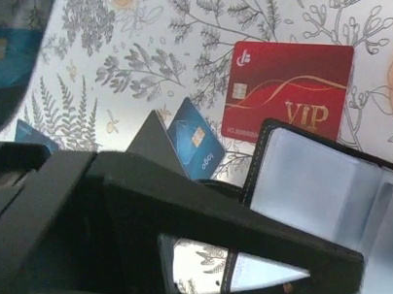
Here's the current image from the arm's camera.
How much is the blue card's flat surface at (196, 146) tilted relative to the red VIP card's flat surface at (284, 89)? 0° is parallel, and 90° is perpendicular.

1°

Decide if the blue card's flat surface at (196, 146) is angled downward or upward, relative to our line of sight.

Upward

